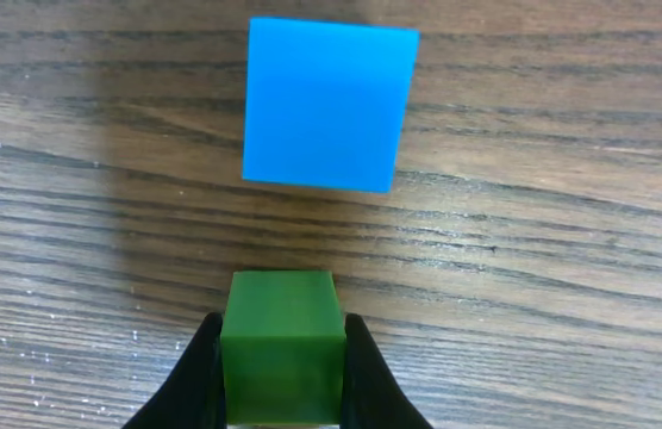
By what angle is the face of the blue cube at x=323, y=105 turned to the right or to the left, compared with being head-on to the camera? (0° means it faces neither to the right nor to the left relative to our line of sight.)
1° right
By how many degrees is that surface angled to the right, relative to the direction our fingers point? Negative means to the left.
-4
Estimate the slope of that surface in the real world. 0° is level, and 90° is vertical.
4°
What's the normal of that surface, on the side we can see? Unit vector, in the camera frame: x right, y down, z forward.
(0.04, 0.29, -0.96)
